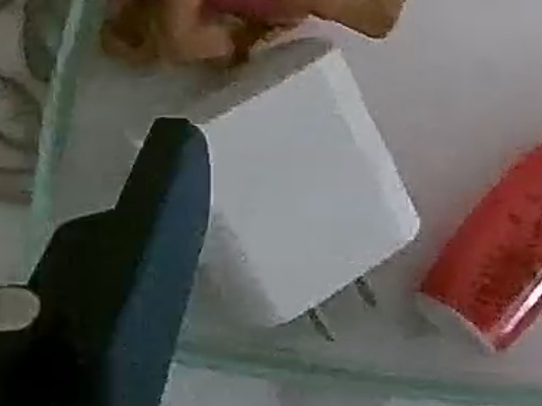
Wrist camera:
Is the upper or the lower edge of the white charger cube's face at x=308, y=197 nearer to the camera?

Upper.

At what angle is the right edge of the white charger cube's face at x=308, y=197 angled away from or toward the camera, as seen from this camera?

16° away.

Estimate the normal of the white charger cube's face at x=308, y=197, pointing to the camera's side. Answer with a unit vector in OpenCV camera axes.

x=0.22, y=0.20, z=-0.95

